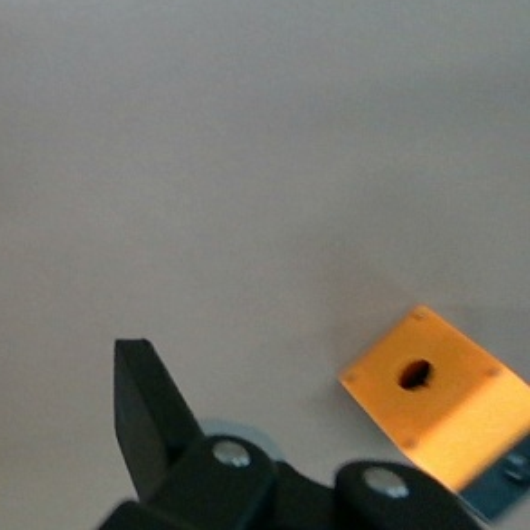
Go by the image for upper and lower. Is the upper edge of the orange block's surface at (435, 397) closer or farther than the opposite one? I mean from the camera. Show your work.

Normal (right, down, forward): [-0.62, -0.58, -0.54]
Result: Farther.

